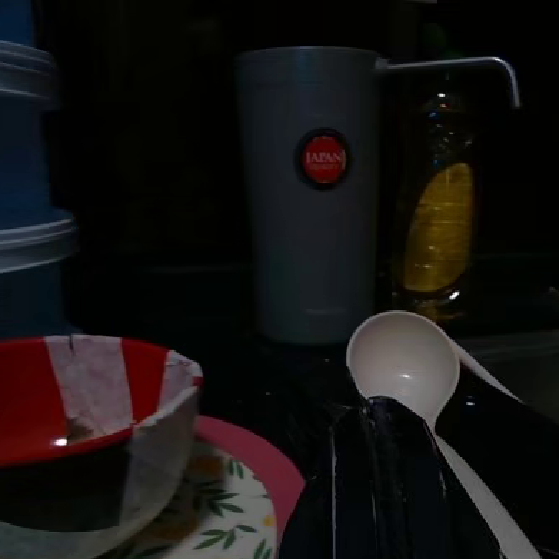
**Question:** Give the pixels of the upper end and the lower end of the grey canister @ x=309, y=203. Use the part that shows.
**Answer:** x=298, y=46 and x=319, y=343

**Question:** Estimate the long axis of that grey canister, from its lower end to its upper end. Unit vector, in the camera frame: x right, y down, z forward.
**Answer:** (-0.09, -0.97, -0.25)

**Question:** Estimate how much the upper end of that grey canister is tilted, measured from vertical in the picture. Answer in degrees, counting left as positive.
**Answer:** 4

